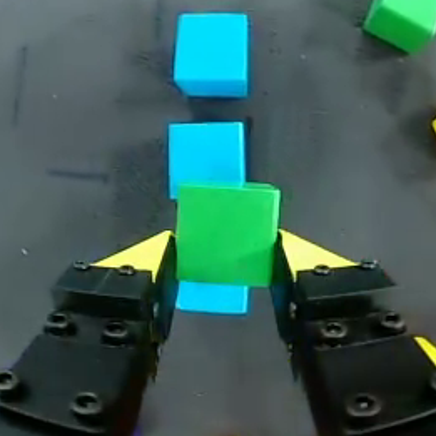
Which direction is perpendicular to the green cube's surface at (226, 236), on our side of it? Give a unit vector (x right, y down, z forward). x=-0.05, y=0.09, z=-0.99
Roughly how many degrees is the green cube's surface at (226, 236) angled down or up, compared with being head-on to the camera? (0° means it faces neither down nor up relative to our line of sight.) 8° down
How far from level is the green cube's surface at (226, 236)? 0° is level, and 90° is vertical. 2°
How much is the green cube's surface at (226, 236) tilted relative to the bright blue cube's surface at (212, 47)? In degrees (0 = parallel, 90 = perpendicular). 3°
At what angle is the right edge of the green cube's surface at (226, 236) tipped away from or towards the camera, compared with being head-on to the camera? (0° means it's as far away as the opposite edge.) 2° towards the camera
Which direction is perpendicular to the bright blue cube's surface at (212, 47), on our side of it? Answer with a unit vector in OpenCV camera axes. x=-0.08, y=0.12, z=-0.99
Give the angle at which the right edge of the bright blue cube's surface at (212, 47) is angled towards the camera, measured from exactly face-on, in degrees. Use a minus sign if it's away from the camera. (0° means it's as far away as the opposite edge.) 6
